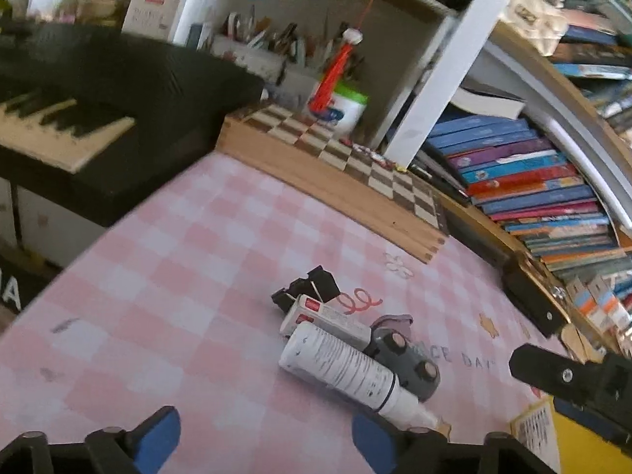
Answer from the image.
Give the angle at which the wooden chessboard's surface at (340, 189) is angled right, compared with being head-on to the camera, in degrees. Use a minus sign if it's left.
-5

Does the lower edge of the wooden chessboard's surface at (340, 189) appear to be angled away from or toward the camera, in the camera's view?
away

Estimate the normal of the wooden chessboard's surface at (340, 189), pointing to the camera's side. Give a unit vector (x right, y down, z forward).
x=-0.15, y=0.39, z=-0.91

